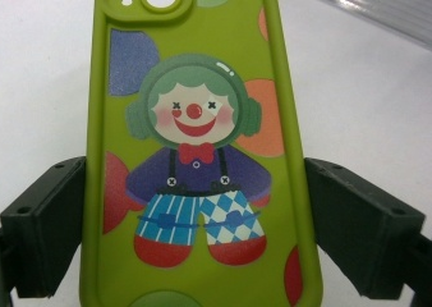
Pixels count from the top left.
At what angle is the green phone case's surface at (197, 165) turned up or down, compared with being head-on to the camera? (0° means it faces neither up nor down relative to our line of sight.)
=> 9° up
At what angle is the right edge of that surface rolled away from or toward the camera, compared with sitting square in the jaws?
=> 1° toward
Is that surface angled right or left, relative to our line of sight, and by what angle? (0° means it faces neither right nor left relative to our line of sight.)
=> 4° right
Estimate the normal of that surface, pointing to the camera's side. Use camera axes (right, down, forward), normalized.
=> (0.14, -0.20, -0.97)
